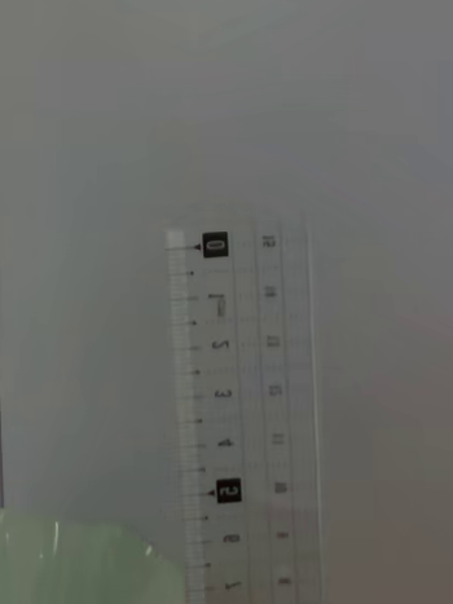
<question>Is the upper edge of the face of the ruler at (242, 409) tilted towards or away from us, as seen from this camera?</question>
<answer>Towards.</answer>
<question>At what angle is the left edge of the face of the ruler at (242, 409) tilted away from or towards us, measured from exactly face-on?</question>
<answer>30° away.</answer>
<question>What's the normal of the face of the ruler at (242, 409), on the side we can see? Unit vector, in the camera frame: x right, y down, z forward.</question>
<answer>x=-0.50, y=0.14, z=-0.86</answer>
